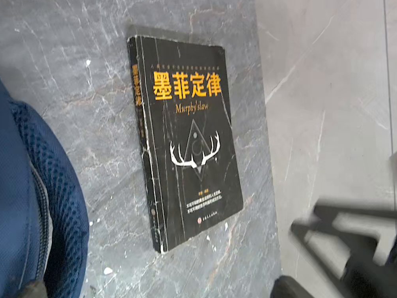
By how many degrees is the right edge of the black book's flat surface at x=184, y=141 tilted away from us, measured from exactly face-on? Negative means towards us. 48
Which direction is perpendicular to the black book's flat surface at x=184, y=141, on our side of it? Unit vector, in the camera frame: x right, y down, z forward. [0.78, -0.04, -0.63]
